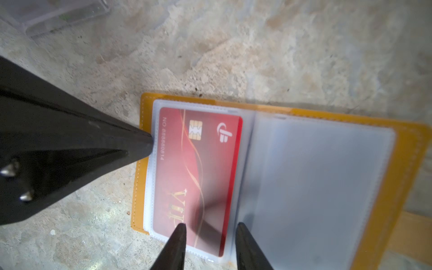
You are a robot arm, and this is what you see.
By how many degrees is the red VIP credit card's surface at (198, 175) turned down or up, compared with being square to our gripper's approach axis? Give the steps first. Normal (right, down, forward): [-0.24, 0.05, -0.97]
Fingers: [-0.05, -0.39, 0.92]
Result: 20 degrees up.
